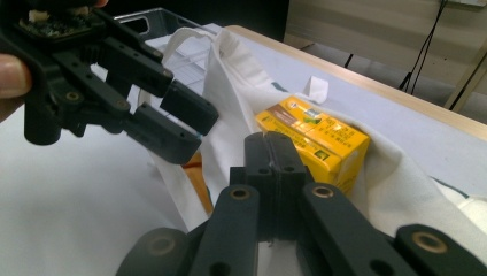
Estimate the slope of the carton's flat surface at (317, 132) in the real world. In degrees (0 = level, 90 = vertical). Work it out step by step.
Normal (right, down, forward): (-0.07, -0.72, -0.69)
Up: (-0.03, -0.74, -0.67)
Result: 3 degrees

